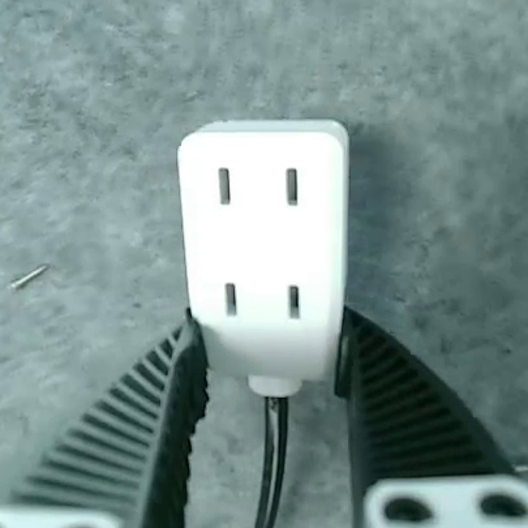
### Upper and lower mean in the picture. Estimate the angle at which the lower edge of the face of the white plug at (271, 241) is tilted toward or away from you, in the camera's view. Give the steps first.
Normal (right, down, forward): (-0.13, 0.37, -0.92)
Result: away by 20 deg

